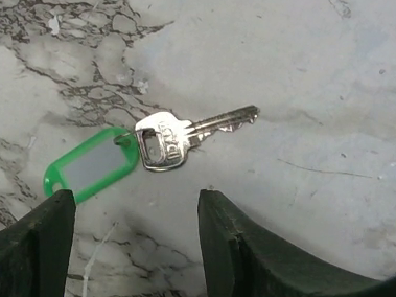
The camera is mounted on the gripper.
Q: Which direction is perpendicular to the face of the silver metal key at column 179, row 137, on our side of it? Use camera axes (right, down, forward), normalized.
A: [-0.15, -0.10, -0.98]
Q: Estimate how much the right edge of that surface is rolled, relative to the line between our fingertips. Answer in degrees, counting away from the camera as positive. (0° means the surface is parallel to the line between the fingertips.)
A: -16
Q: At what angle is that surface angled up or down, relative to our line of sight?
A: 7 deg up
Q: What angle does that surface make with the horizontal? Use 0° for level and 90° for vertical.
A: 0 deg
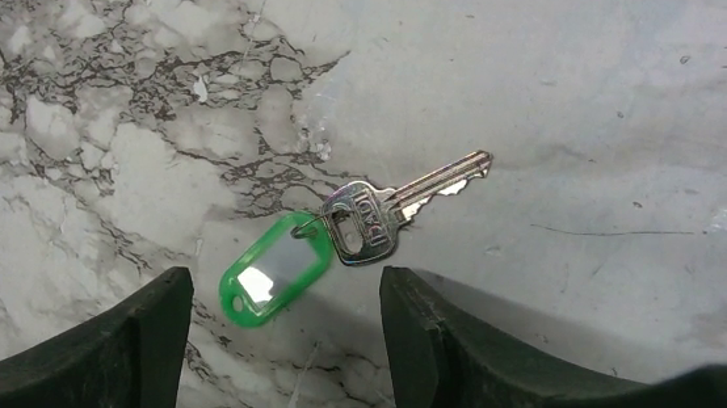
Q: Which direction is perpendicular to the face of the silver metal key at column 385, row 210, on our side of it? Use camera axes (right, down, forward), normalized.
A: [-0.36, -0.04, -0.93]
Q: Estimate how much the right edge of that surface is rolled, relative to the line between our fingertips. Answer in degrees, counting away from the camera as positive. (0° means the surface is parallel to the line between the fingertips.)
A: -28
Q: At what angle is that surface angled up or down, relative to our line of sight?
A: 1 deg up
